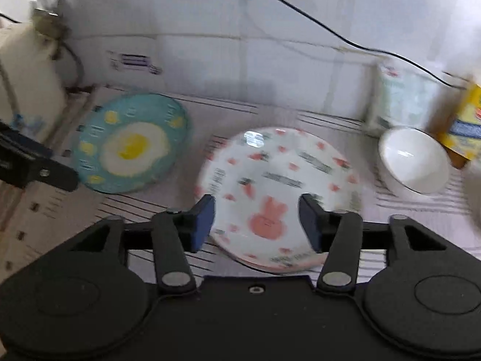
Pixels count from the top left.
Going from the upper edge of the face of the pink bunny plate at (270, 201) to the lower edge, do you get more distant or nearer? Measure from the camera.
Nearer.

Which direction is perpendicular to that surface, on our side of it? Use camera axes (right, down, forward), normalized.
x=-0.04, y=-0.53, z=-0.85

